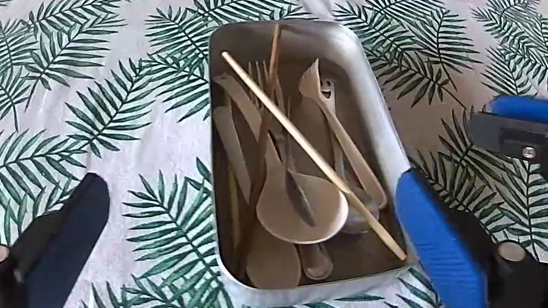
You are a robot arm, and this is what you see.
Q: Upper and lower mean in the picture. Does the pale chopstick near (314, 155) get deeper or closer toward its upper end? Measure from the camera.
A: deeper
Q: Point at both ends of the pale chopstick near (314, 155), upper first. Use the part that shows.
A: (222, 51) and (405, 258)
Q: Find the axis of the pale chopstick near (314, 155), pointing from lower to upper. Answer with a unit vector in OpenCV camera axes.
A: [-0.62, -0.75, 0.23]
